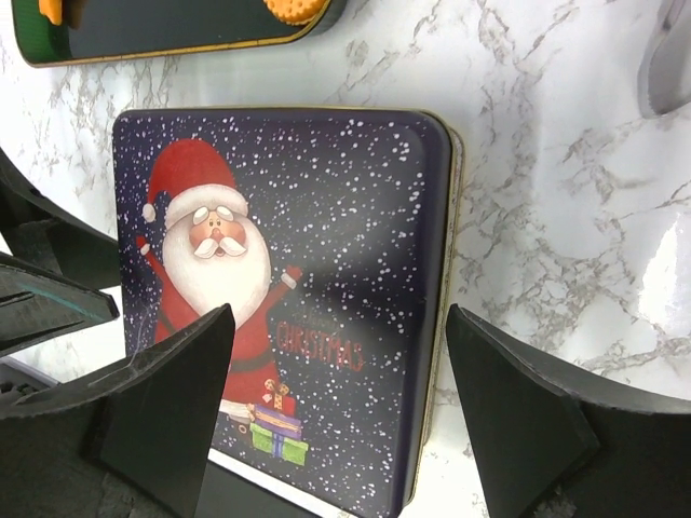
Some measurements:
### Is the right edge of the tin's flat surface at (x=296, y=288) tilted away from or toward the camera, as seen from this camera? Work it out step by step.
Normal (right, down, forward): [-0.45, 0.17, -0.88]
Result: Toward.

